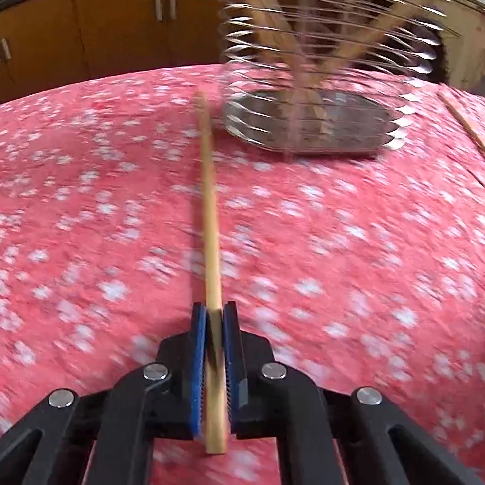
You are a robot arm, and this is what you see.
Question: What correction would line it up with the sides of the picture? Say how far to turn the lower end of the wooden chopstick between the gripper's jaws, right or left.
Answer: turn it 2° left

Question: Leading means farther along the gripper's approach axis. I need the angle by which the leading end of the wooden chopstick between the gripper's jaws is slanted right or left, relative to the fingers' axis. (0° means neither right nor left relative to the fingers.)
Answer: 3° left

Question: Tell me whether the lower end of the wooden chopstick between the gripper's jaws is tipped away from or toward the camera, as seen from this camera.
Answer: toward the camera

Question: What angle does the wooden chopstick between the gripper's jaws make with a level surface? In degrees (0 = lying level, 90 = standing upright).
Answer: 1°

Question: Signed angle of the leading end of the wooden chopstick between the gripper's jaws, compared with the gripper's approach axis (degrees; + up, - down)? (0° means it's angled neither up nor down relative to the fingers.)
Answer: 36

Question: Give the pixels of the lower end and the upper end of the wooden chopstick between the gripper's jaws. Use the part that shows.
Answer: (220, 453) and (205, 92)

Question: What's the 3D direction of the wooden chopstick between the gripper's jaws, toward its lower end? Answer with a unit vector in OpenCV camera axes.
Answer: [0.09, 0.80, -0.60]

